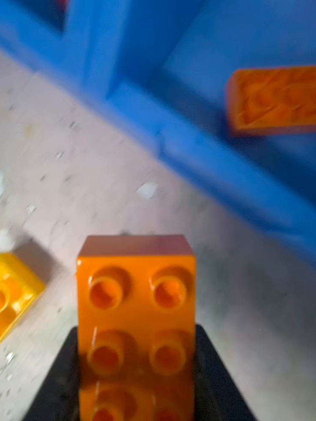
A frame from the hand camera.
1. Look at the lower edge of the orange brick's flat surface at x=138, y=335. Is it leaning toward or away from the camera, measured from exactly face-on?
away from the camera
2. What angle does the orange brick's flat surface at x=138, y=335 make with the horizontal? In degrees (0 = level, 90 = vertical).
8°
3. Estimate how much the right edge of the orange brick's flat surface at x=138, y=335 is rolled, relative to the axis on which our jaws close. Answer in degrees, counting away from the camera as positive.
2
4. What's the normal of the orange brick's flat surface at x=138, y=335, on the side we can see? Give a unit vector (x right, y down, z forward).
[0.14, 0.09, -0.99]
